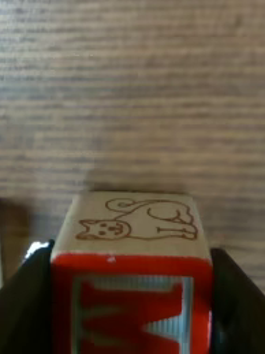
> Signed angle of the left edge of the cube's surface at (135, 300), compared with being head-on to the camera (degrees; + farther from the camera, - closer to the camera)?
2
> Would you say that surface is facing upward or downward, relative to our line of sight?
Down.
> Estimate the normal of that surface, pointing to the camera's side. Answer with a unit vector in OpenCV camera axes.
(-0.04, 0.31, -0.95)
